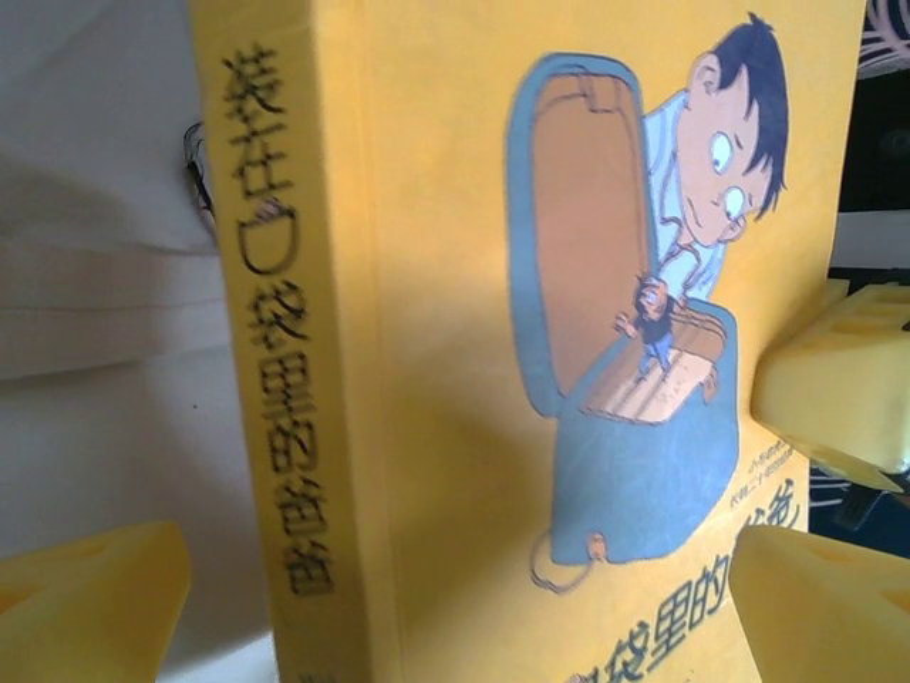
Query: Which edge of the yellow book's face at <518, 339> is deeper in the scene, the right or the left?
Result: The right edge.
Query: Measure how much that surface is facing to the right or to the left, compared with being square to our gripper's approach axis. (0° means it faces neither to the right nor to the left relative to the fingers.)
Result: 39° to the right.
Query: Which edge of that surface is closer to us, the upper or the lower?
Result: The upper edge.
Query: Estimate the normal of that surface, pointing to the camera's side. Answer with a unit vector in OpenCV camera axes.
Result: x=0.61, y=0.12, z=-0.78
